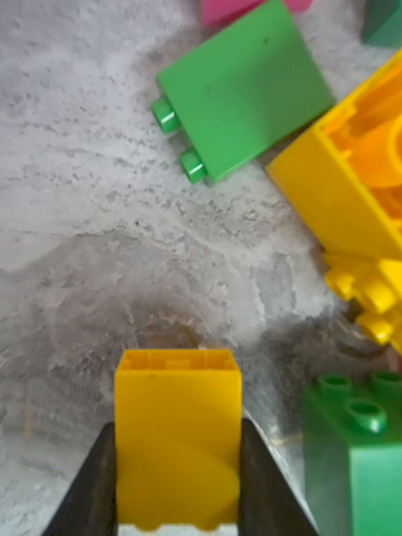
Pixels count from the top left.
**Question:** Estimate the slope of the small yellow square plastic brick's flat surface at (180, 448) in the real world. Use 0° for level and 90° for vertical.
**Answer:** 1 degree

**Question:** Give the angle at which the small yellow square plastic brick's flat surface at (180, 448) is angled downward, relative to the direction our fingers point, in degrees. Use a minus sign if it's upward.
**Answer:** -25

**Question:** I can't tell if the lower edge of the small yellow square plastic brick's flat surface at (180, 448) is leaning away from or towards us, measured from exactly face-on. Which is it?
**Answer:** Away

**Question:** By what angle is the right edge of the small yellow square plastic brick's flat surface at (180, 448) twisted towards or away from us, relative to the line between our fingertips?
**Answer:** 2 degrees towards

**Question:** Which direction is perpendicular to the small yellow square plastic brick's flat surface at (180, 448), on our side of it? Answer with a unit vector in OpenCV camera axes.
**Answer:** [0.05, 0.08, -1.00]

